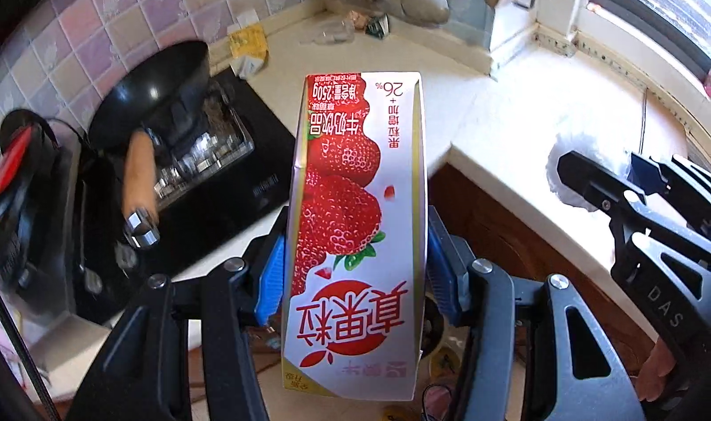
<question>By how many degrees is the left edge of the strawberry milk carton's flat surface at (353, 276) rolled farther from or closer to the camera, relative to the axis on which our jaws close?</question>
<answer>Farther by 7°.</answer>
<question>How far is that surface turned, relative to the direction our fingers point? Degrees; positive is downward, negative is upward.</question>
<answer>-41</answer>
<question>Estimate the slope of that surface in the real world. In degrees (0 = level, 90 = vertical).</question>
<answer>15°.</answer>
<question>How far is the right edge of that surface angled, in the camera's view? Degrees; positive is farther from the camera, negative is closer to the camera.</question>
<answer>-6</answer>
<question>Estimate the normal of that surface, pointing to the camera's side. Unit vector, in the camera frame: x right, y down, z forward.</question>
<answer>x=-0.09, y=-0.21, z=-0.97</answer>
